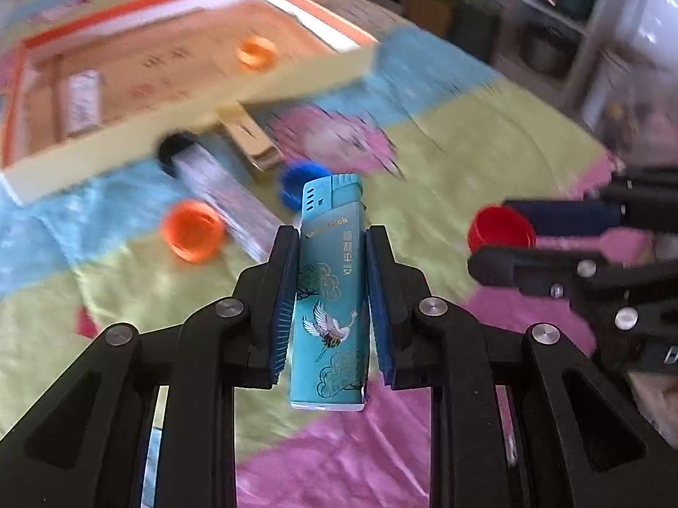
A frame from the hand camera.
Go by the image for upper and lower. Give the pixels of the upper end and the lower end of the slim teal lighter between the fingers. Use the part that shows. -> (334, 173) and (330, 410)
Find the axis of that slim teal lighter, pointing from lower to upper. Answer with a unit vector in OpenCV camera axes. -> [0.01, -0.95, 0.32]
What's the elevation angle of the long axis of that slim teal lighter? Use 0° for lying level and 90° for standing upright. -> 12°
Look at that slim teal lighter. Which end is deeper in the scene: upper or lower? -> upper
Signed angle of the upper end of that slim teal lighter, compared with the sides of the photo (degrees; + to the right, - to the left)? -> 1
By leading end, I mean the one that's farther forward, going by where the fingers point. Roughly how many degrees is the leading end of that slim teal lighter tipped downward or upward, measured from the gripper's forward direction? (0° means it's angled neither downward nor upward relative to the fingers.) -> up by 38°
